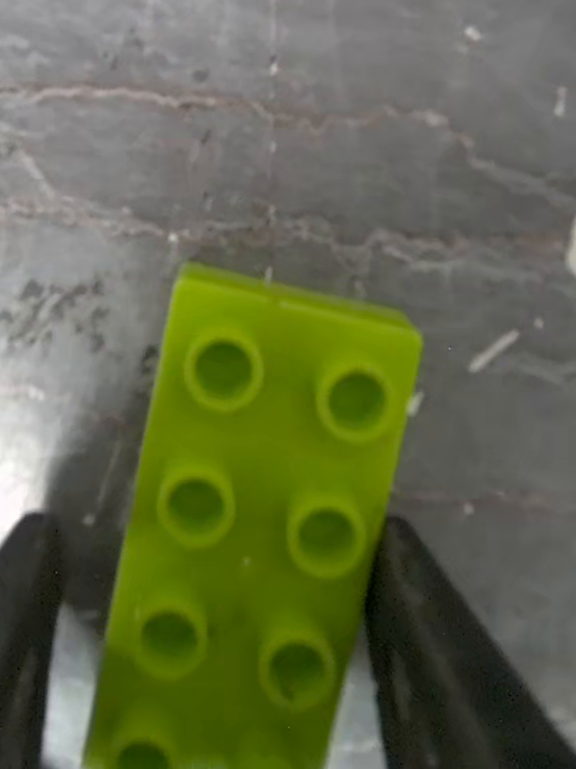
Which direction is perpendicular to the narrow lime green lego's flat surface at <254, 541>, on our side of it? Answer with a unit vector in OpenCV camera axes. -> [0.06, 0.35, -0.93]
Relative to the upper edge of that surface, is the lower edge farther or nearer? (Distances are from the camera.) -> farther
